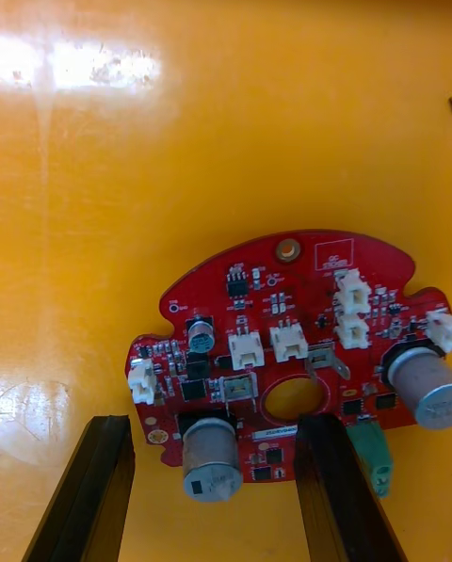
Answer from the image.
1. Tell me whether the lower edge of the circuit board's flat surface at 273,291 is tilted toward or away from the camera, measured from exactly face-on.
away
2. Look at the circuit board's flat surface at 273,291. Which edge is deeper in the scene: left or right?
right
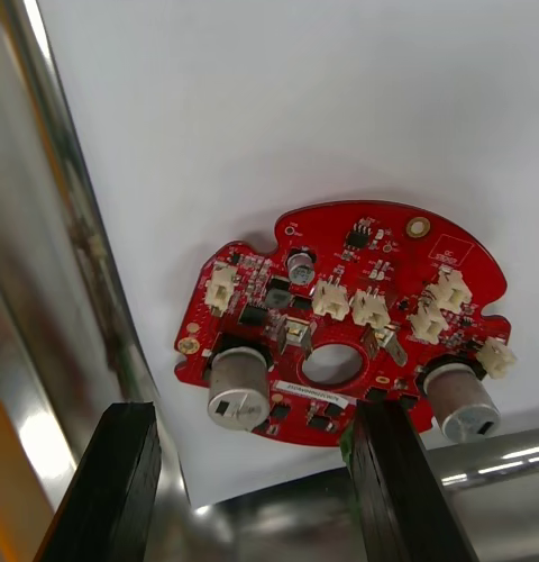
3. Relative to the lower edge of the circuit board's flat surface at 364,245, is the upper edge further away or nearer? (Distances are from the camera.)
nearer
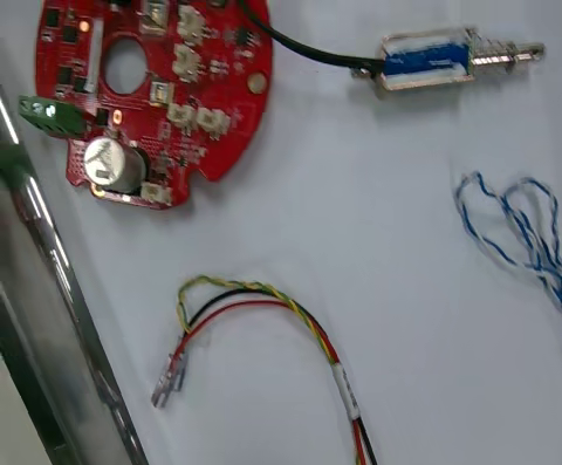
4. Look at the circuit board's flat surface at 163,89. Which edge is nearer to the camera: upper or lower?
lower
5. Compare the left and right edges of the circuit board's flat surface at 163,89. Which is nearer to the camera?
right
